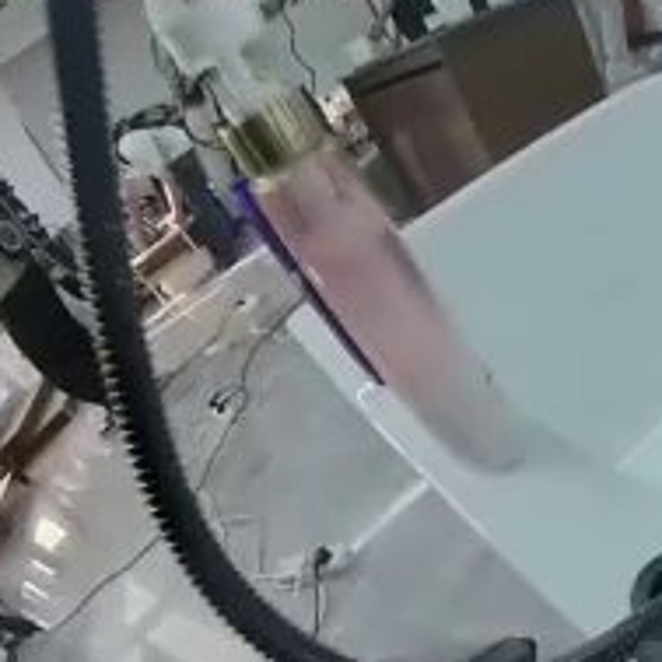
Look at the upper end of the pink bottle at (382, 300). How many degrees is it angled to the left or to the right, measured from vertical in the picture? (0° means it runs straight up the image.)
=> To the left by 35°.
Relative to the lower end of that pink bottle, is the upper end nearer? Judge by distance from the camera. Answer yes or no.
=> Yes.
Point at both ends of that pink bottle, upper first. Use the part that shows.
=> (253, 109) and (508, 471)
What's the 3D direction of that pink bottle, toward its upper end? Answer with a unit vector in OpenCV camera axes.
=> (-0.59, -0.74, -0.33)
